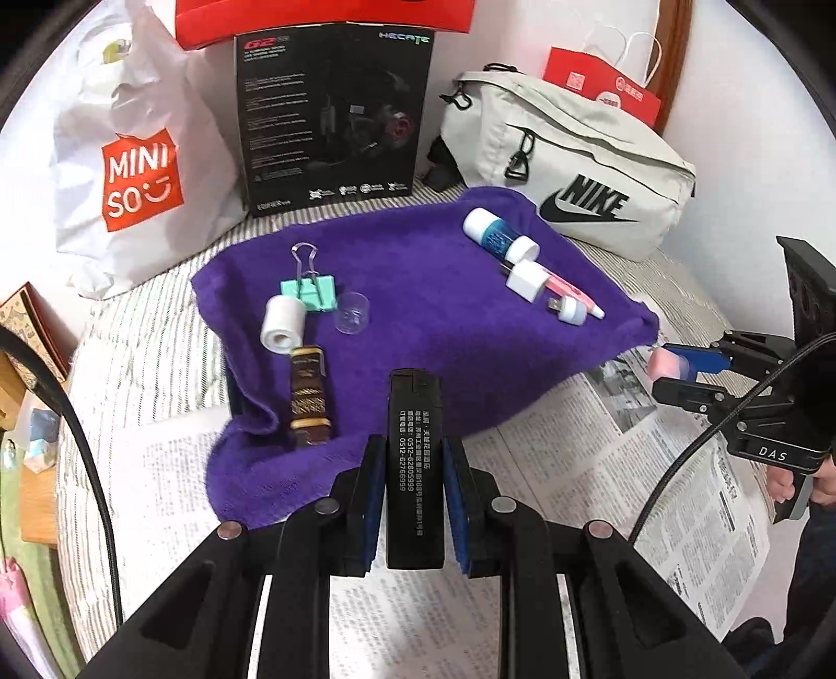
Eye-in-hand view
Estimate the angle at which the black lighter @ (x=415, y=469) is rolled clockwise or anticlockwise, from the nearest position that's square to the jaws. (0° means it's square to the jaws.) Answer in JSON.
{"direction": "clockwise", "degrees": 1}
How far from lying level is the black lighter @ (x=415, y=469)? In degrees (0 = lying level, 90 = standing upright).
8 degrees
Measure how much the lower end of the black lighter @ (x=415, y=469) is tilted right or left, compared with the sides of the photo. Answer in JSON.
{"direction": "left", "degrees": 1}
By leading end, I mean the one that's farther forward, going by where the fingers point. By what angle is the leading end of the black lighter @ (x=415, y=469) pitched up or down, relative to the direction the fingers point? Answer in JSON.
{"direction": "up", "degrees": 47}
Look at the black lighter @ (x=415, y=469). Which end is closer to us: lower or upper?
lower
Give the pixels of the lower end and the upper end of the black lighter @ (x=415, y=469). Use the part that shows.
(x=414, y=570) and (x=416, y=368)
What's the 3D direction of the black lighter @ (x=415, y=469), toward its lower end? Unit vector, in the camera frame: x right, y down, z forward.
[-0.01, 0.85, -0.53]
